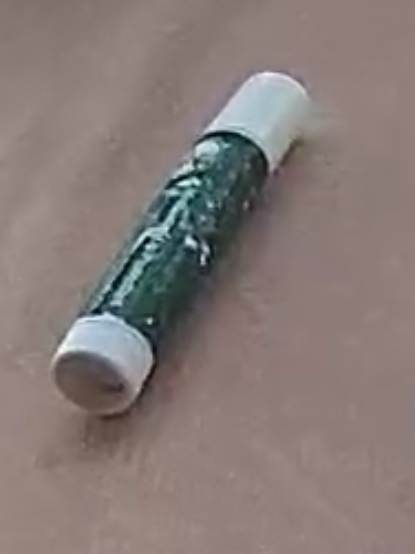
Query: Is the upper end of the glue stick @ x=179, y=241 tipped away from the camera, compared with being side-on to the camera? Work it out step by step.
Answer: Ends: upper x=293, y=77; lower x=79, y=414
Axis, lower to upper (right, down, forward): x=0.38, y=-0.68, z=0.62
Result: Yes
